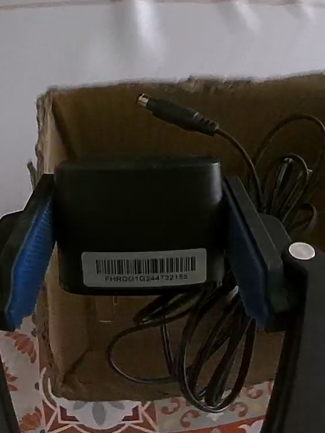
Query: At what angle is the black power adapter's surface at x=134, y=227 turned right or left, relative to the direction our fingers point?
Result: 4 deg left
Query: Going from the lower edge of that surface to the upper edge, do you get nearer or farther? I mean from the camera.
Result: nearer
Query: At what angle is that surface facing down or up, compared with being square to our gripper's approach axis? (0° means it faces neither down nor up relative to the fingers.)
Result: 27 deg up
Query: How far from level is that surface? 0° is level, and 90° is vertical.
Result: 21 deg
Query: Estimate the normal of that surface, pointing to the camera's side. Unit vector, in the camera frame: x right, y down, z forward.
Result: x=0.02, y=0.14, z=-0.99
